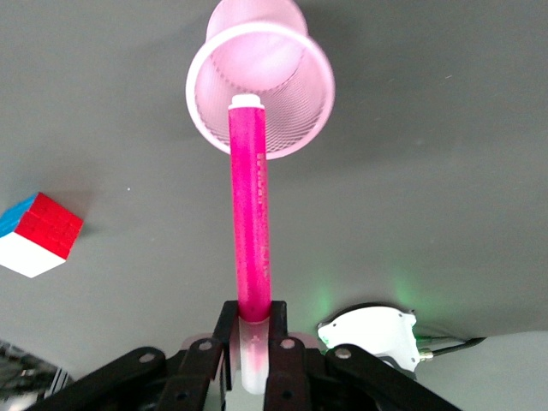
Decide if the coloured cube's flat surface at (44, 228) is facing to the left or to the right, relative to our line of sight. right
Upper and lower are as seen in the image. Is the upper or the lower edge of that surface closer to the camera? lower
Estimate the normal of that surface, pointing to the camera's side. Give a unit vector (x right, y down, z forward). x=0.85, y=-0.39, z=-0.35
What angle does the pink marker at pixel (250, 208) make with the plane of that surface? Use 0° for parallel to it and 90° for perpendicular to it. 27°
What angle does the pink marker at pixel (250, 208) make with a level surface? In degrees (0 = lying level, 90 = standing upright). 32°
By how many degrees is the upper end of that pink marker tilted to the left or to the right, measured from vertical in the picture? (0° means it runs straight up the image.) left by 2°
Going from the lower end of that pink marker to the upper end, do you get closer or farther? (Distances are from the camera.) closer
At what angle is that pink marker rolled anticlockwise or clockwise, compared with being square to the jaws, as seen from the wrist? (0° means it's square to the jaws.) 0°
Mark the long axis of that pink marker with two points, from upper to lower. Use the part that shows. (246, 94) and (254, 322)
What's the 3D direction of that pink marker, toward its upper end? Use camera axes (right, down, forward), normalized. x=-0.02, y=-0.97, z=-0.23
